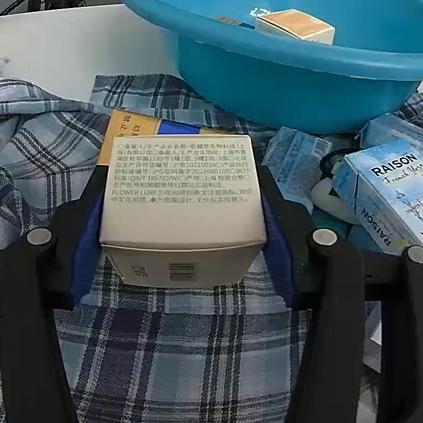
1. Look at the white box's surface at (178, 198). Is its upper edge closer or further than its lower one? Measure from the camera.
Further
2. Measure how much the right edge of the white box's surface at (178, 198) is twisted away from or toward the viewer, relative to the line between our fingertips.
0°
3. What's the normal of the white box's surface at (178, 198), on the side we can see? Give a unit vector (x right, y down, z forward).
x=0.08, y=-0.42, z=-0.90
